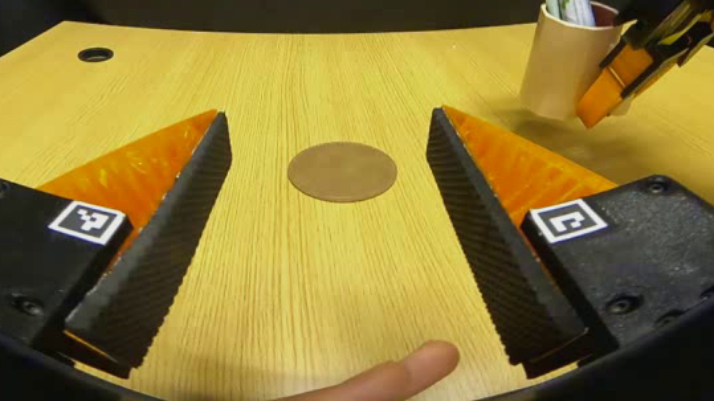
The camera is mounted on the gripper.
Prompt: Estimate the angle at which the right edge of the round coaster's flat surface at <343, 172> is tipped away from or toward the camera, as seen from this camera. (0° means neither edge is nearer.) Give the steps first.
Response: Normal (right, down, forward): [0.04, -0.66, -0.75]
Result: 2 degrees away from the camera

